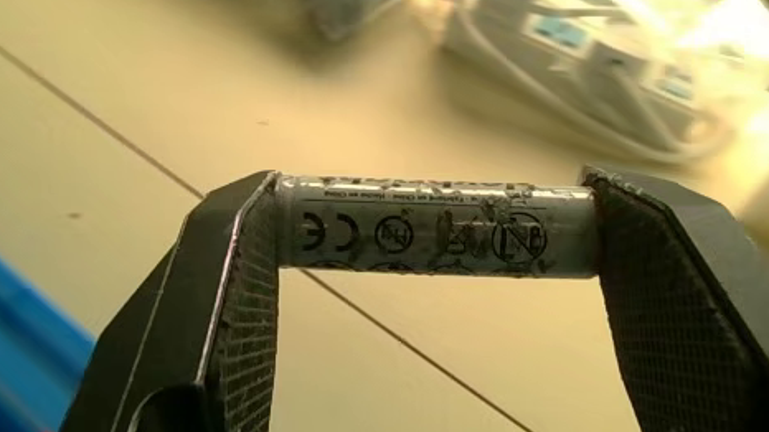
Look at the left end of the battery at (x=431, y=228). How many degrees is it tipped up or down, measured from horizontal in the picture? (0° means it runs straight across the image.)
Up by 2 deg
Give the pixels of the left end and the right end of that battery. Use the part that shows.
(x=275, y=223) and (x=596, y=233)
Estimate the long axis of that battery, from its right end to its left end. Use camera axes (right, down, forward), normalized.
[-1.00, -0.03, -0.02]
